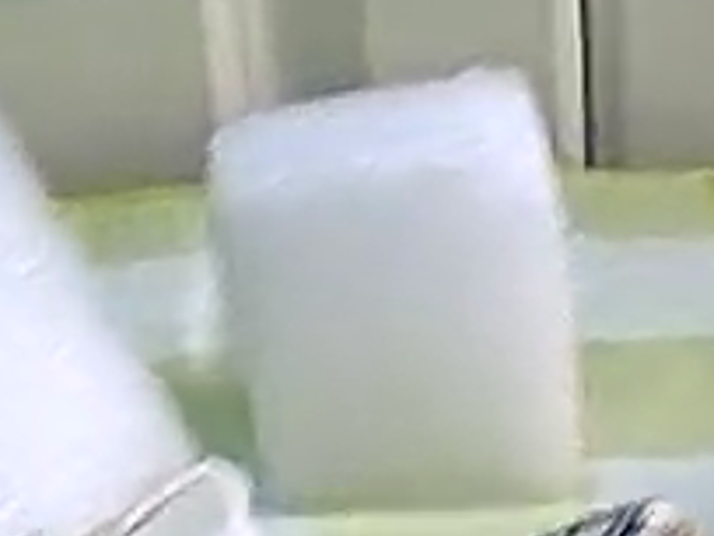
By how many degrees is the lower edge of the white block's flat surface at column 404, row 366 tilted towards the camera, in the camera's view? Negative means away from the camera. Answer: -23
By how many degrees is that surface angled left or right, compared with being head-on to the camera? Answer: 4 degrees right
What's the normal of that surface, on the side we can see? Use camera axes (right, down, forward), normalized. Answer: x=0.05, y=0.35, z=-0.93
